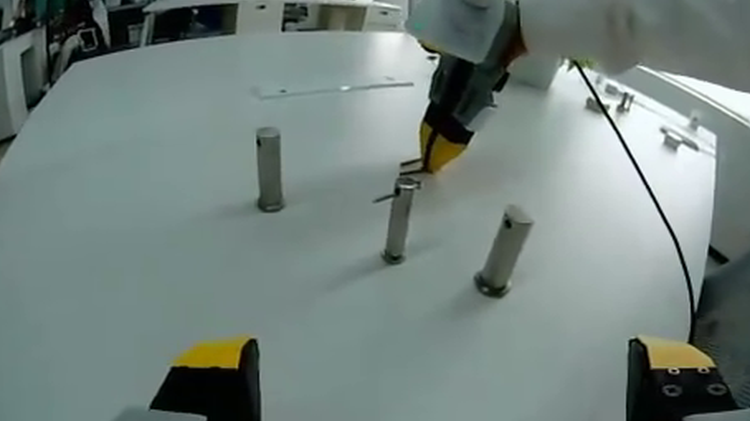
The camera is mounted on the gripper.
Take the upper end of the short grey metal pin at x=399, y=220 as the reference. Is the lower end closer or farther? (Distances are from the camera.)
farther
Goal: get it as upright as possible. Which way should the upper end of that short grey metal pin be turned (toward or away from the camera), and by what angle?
0°
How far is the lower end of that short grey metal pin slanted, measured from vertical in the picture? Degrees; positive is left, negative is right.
9
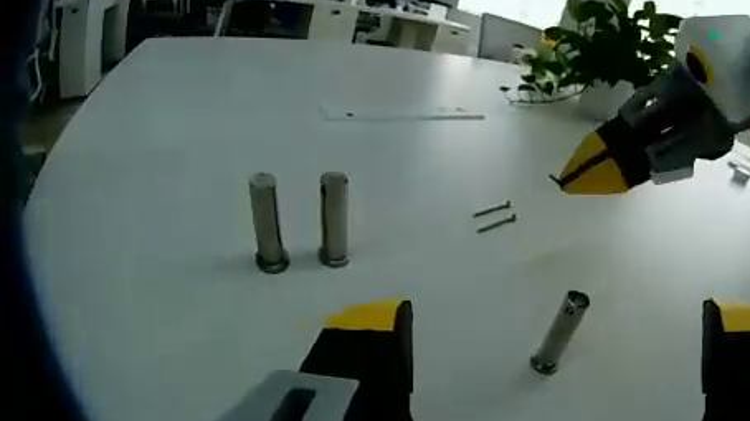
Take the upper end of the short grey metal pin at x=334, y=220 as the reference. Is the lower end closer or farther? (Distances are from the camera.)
farther
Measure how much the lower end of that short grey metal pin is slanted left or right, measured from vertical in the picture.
2° left
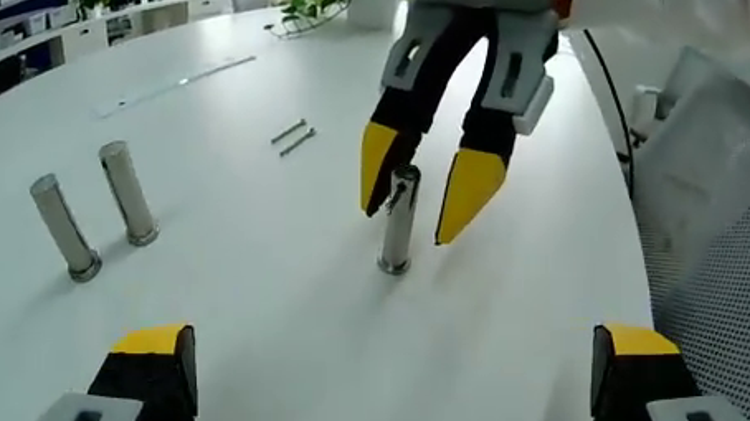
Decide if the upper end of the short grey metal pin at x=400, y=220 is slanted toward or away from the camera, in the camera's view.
toward
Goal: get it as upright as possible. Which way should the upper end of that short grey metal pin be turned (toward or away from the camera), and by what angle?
0°
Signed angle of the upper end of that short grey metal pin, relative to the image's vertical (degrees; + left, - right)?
-8
